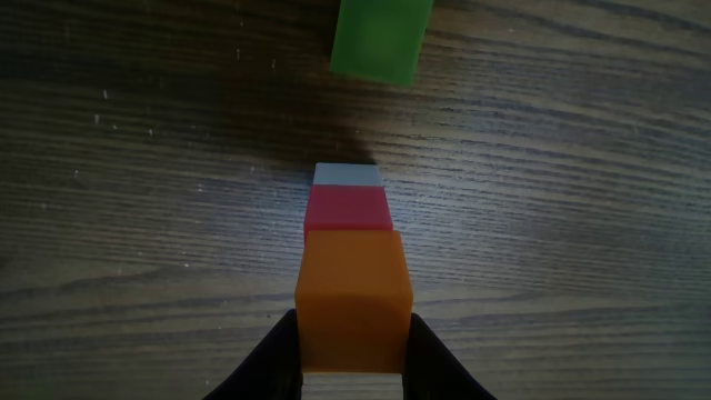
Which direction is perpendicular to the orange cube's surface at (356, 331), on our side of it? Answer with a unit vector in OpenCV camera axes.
x=0.00, y=0.34, z=-0.94

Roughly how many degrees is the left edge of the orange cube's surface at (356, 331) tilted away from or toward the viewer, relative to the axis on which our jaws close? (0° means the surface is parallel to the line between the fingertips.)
3 degrees toward the viewer

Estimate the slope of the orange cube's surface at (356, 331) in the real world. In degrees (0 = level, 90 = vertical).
7 degrees

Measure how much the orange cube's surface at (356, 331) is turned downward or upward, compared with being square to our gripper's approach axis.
7 degrees upward

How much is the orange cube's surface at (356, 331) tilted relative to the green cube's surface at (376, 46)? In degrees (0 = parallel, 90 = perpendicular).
7 degrees

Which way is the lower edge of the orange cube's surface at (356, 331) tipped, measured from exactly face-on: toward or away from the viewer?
Away from the viewer

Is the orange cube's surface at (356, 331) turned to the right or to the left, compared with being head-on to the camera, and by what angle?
0 degrees

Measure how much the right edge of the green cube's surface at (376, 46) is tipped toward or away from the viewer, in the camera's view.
1 degree toward the viewer

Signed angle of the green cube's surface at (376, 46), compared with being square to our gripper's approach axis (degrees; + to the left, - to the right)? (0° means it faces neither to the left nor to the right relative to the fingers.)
2

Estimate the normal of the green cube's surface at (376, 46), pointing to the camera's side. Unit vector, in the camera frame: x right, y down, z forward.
x=-0.08, y=0.42, z=-0.91

